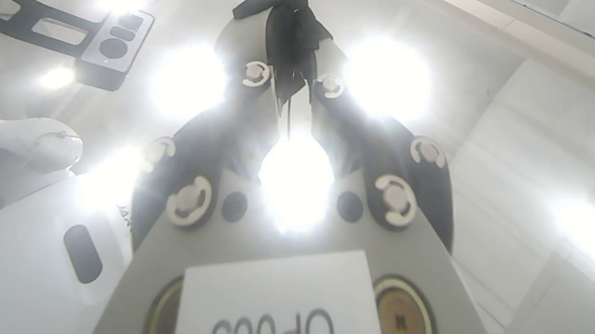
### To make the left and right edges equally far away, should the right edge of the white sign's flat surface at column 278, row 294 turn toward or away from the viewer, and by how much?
turn it 4 deg away from the viewer

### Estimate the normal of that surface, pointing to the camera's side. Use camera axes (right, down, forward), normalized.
x=-0.02, y=-0.36, z=-0.93

